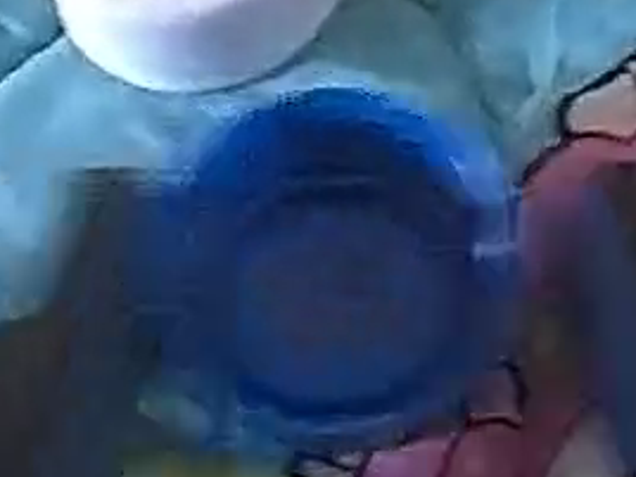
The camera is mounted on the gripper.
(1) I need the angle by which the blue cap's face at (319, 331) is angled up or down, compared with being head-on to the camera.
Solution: Up by 7°
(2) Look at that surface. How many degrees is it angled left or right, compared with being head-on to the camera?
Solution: Left by 9°
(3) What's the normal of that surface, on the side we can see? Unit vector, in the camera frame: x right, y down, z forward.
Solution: x=-0.15, y=-0.18, z=-0.97
